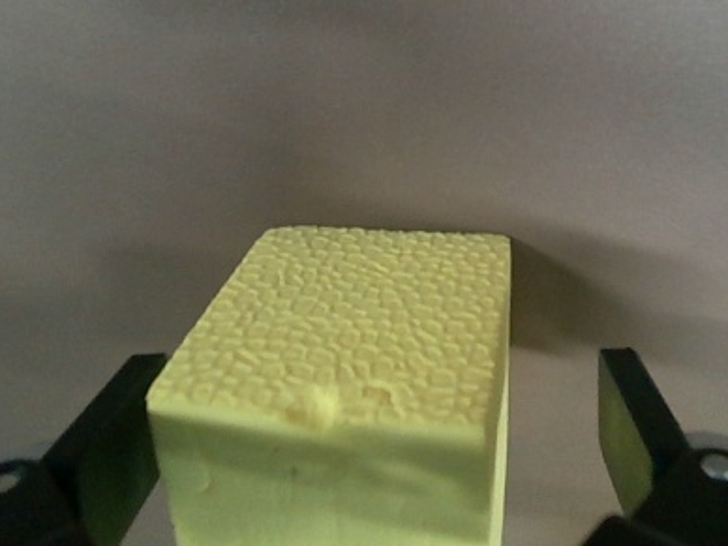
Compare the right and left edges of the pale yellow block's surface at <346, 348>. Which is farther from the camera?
left
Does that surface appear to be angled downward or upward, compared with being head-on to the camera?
up
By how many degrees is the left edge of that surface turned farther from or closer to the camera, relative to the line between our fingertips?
2 deg farther
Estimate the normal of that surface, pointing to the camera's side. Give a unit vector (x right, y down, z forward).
(-0.08, -0.83, -0.55)
